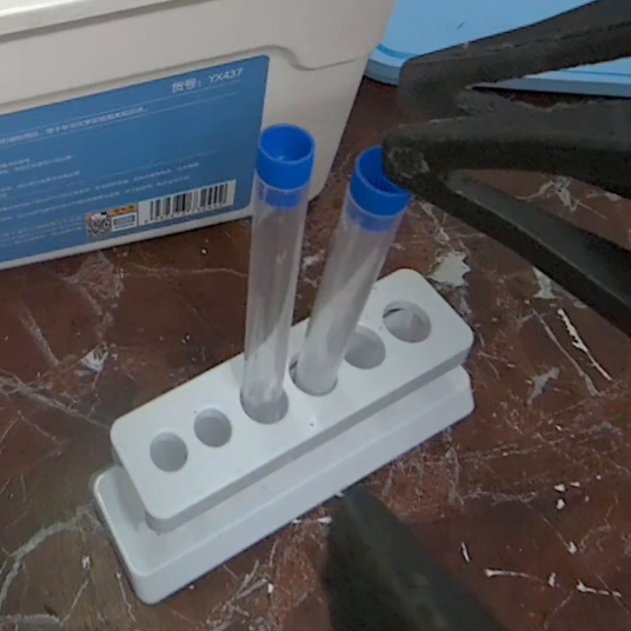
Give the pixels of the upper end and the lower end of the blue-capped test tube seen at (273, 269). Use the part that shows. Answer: (285, 124) and (260, 422)
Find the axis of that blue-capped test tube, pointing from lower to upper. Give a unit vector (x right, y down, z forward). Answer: [0.11, -0.58, -0.80]
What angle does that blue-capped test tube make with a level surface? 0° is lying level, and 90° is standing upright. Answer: 85°
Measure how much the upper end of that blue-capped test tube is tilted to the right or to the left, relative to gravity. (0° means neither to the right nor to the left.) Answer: 3° to the left
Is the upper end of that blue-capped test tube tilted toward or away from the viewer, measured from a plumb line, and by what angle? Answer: 4° away from the viewer
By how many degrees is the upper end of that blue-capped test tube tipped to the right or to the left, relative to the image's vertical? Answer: 5° to the right
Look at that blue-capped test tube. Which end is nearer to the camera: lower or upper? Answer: the upper end
